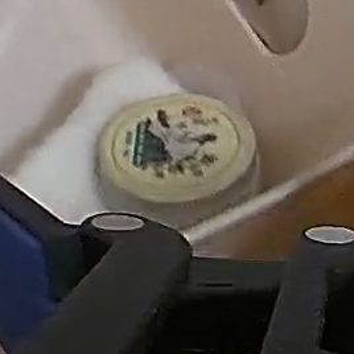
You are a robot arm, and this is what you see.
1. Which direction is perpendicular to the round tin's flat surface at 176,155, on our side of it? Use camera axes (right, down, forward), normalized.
[0.04, -0.72, -0.70]
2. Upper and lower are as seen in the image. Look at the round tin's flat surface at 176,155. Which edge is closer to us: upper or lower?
Lower
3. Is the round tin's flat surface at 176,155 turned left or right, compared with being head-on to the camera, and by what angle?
Right by 3 deg
